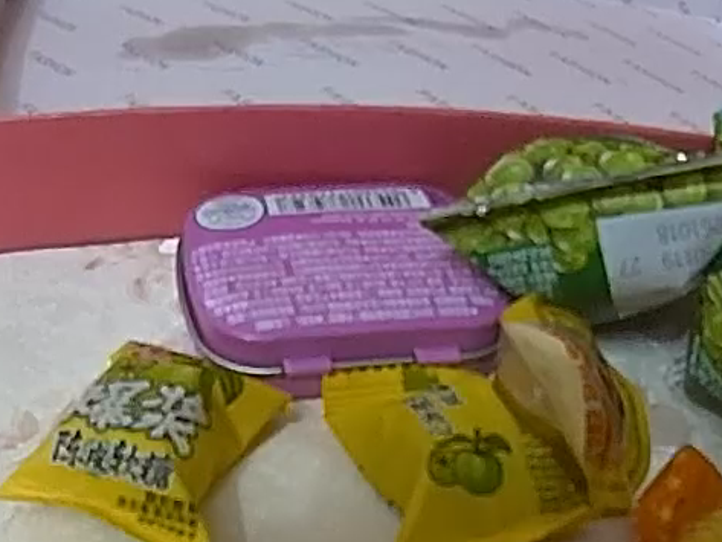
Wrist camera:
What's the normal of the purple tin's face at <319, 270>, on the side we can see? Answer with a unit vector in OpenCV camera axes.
[0.09, -0.78, -0.62]
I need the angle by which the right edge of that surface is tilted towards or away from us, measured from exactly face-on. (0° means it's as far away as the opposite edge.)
5 degrees away.
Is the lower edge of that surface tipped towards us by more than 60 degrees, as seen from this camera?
Nope.
